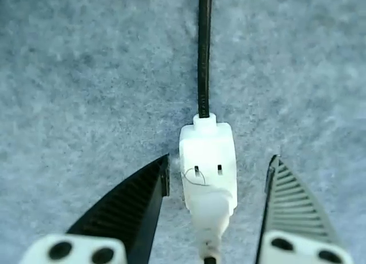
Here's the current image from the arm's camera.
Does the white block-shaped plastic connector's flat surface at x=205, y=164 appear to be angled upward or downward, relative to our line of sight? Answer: downward
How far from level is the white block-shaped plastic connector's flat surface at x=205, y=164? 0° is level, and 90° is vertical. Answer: 20°
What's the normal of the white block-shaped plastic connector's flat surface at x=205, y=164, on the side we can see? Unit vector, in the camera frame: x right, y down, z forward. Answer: x=-0.07, y=0.18, z=-0.98
